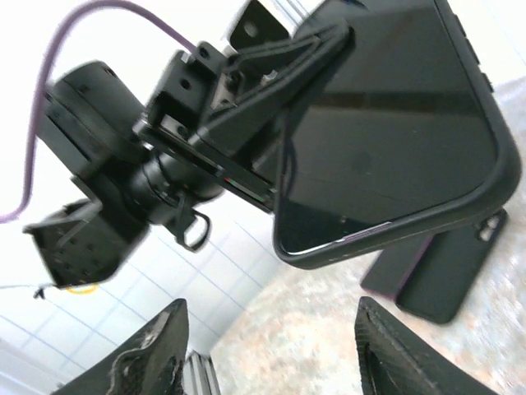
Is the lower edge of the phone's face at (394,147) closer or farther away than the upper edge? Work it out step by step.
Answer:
Normal (right, down, forward): x=-0.74, y=-0.42, z=-0.52
Result: Closer.
